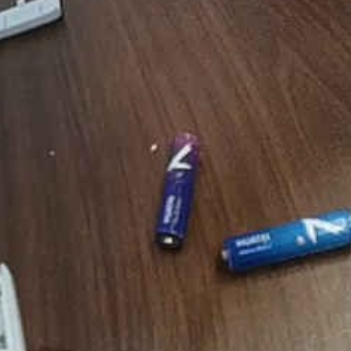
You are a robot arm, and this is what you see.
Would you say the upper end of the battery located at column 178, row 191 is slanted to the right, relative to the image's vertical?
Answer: Yes
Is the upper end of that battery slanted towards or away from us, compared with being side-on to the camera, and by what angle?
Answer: Away by 38°
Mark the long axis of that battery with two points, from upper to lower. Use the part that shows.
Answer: column 188, row 134 and column 166, row 249
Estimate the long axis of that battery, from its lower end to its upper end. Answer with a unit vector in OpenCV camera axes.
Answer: [0.16, -0.76, 0.63]
